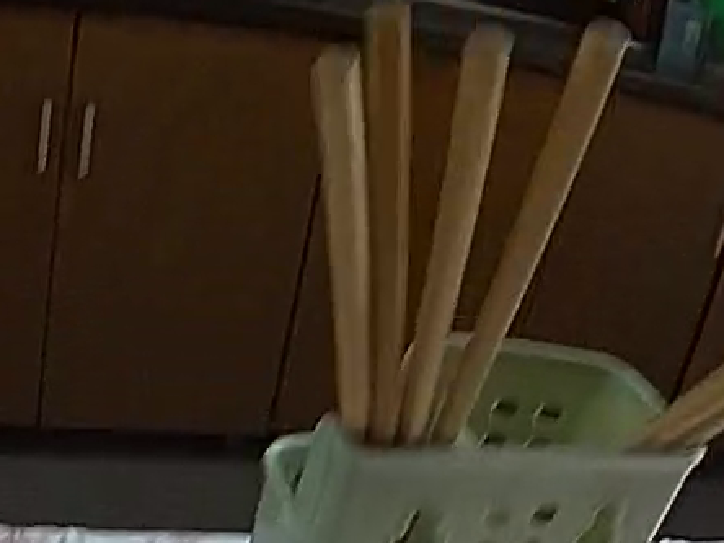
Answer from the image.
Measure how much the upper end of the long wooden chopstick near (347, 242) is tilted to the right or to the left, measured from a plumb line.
12 degrees left
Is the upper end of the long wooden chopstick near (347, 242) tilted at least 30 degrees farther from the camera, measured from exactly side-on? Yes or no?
no
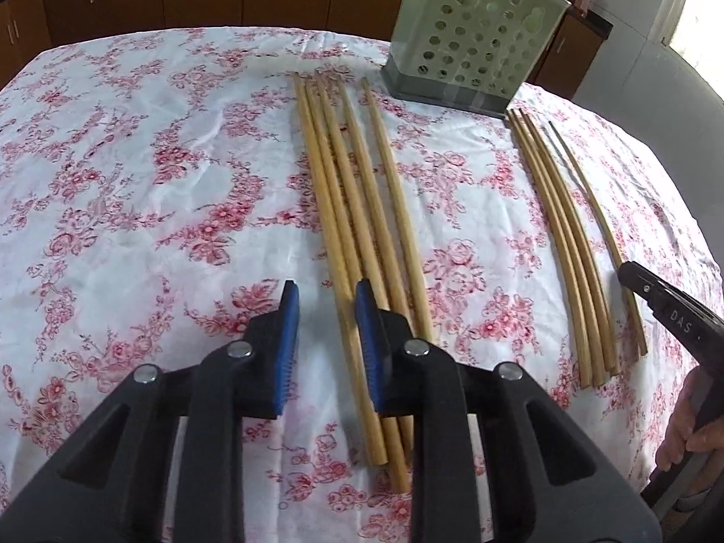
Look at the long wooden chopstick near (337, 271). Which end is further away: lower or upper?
upper
